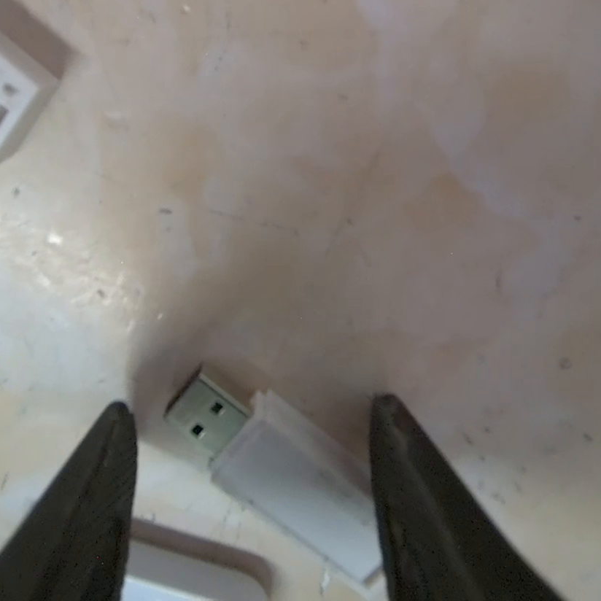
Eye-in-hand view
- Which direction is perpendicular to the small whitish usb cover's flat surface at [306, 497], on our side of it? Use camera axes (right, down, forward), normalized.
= [0.04, 0.56, -0.83]
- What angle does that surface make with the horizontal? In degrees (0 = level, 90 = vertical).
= 4°.
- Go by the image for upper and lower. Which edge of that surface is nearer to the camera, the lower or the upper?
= Upper.
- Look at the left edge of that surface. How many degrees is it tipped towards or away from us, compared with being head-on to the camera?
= Towards by 3°.
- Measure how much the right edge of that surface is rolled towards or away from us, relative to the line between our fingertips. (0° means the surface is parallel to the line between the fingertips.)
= Towards by 2°.
